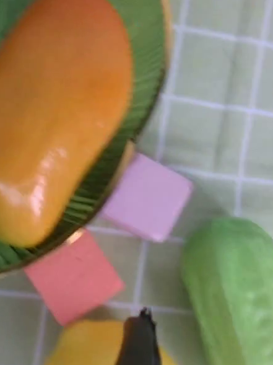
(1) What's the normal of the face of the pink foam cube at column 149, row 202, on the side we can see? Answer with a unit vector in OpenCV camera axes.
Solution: [0.24, -0.06, -0.97]
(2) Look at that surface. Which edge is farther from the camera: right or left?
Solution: Right
